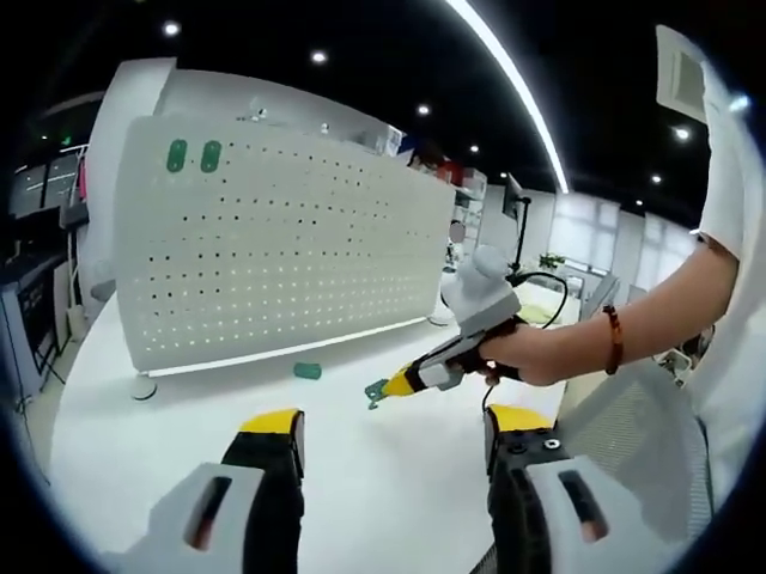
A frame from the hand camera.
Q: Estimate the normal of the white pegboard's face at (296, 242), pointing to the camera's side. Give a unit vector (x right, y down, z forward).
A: [0.67, 0.28, -0.68]
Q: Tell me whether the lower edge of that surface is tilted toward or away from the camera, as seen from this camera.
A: Away.
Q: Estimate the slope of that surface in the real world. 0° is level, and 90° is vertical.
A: 90 deg.
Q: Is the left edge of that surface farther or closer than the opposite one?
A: Closer.
